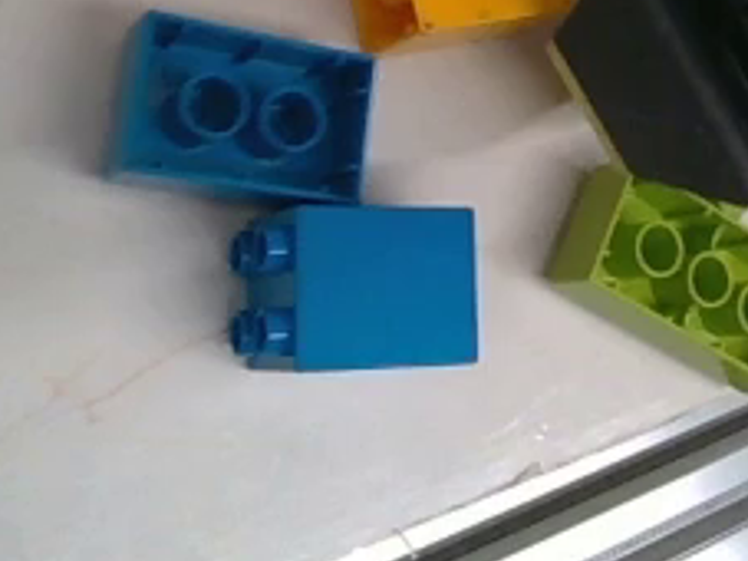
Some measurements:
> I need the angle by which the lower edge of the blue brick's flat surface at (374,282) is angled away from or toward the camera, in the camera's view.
toward by 1°
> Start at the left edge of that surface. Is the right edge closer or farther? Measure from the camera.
farther
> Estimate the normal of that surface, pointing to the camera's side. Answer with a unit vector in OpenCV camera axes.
(0.37, -0.02, -0.93)
